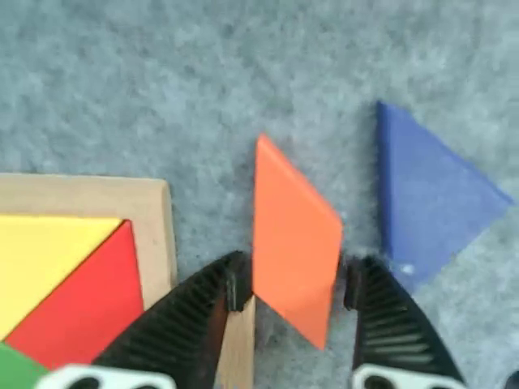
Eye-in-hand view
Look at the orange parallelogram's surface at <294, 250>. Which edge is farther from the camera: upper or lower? Lower.
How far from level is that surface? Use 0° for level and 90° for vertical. 2 degrees.
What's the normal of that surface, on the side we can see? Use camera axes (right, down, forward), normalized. x=-0.09, y=0.40, z=-0.91
